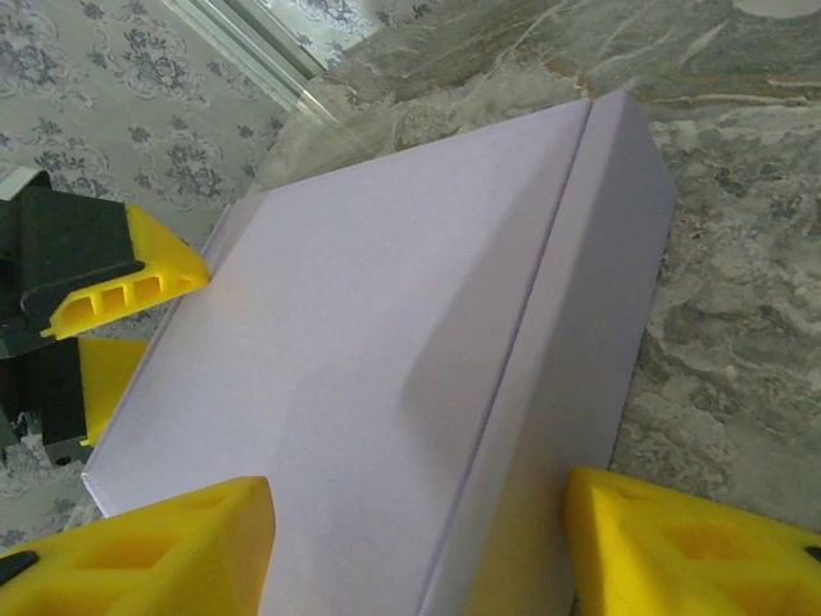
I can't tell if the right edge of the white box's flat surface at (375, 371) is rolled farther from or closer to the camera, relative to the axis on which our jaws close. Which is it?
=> closer to the camera
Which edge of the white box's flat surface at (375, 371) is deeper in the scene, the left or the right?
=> the left edge
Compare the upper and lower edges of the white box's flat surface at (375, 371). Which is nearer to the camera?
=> the lower edge
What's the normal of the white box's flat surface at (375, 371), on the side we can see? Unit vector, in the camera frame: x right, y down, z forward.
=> x=-0.64, y=-0.45, z=-0.62
